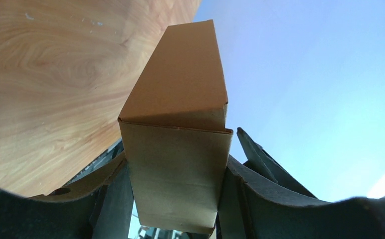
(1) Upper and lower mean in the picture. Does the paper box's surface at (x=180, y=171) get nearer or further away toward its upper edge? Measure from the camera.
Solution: Nearer.
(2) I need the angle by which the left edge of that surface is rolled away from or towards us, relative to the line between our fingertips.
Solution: Away from us by 5°.
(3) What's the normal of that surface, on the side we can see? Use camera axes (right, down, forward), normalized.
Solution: x=-0.02, y=0.57, z=-0.82
